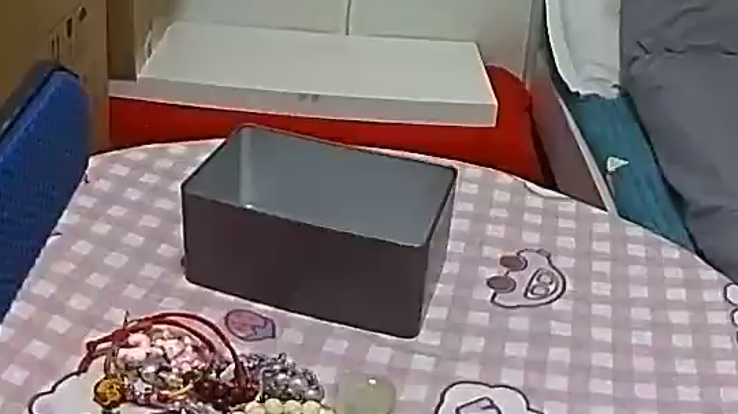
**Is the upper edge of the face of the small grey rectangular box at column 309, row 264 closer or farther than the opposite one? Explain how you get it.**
Normal (right, down, forward): (-0.26, 0.49, -0.83)
Result: closer

